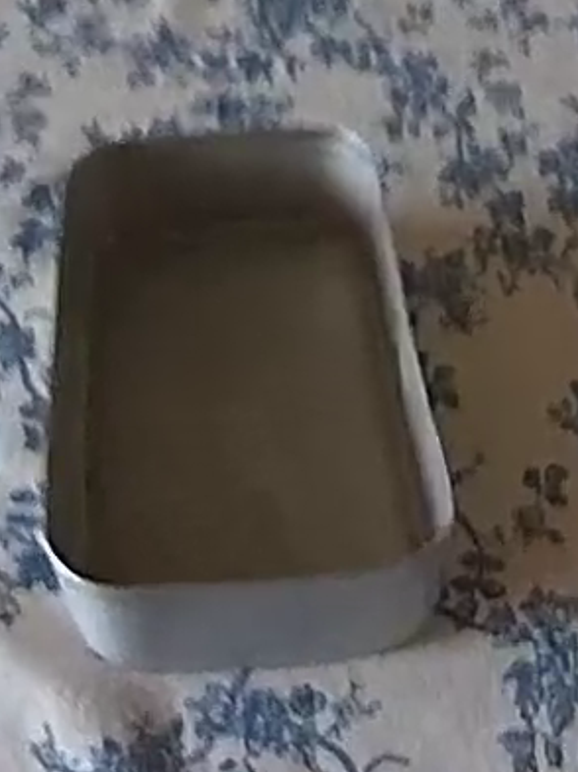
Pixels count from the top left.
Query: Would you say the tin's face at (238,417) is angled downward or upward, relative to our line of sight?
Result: Up
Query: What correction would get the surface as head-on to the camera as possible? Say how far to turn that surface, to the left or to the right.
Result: Turn it right by 5°
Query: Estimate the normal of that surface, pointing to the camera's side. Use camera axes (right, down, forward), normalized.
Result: [-0.04, -0.63, -0.78]
